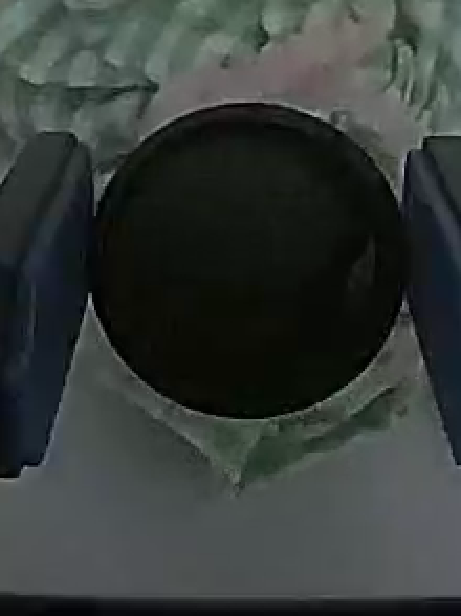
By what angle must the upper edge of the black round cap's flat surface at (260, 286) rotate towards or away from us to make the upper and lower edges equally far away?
turn it away from us by 8°
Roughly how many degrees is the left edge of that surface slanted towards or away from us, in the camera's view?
0°
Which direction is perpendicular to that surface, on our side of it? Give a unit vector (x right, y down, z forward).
x=-0.02, y=0.15, z=-0.99
